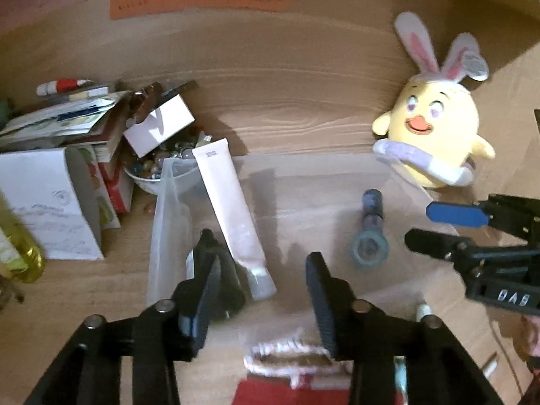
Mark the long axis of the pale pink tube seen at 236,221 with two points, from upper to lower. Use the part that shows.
209,143 and 266,298
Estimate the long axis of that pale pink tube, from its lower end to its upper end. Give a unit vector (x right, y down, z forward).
x=-0.37, y=-0.91, z=0.21
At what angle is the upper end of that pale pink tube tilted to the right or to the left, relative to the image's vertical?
Left by 20°.
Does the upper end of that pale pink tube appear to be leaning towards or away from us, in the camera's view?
Away.
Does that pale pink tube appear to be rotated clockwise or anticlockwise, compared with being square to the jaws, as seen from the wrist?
Anticlockwise.
